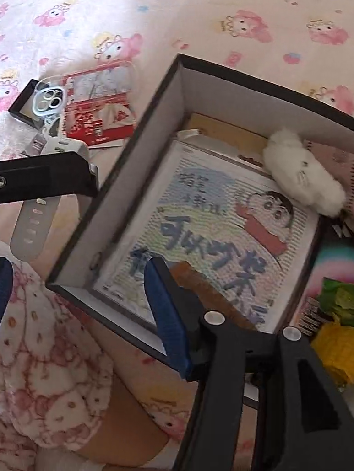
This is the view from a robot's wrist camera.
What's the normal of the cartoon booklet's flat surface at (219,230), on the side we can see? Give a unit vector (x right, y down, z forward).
(-0.08, -0.22, -0.97)
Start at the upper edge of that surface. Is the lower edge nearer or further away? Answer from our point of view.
Nearer
